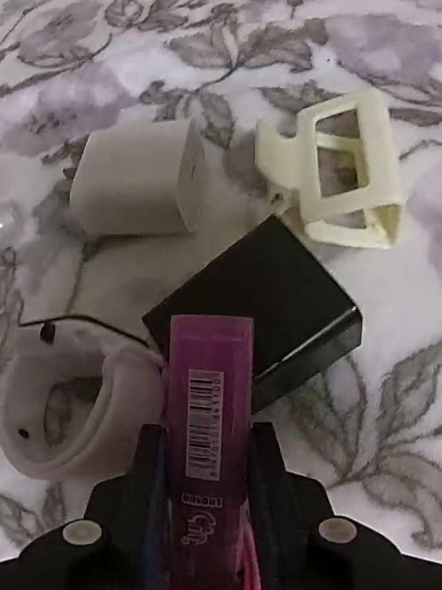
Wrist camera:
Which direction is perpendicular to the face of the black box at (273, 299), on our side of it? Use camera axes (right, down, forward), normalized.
(-0.30, -0.37, -0.88)

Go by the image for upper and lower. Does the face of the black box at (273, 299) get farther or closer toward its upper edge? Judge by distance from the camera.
farther

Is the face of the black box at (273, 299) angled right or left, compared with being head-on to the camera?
left

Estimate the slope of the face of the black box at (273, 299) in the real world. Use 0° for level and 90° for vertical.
8 degrees

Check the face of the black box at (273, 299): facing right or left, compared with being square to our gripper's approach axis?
left

